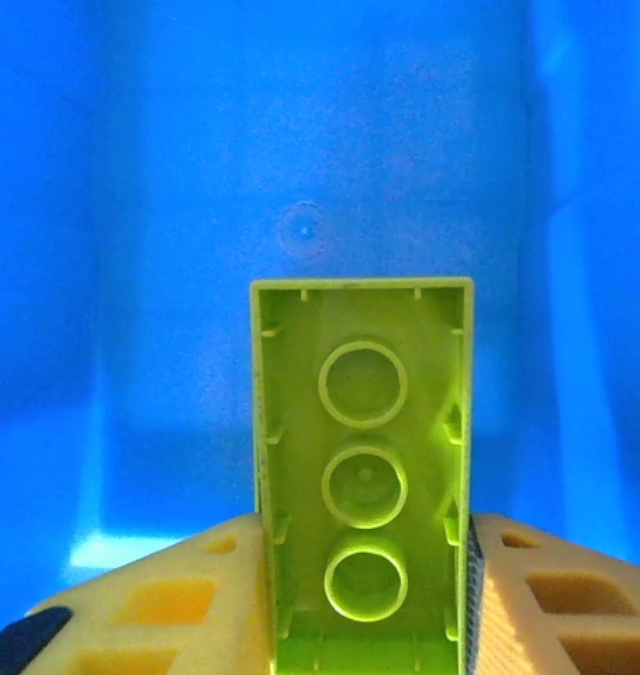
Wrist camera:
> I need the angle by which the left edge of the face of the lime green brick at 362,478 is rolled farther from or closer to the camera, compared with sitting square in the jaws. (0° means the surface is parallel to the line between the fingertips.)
1 degree farther from the camera
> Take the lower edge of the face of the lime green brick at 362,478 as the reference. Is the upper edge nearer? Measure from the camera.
yes
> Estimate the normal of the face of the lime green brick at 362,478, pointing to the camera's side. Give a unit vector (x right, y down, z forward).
x=-0.11, y=0.11, z=-0.99
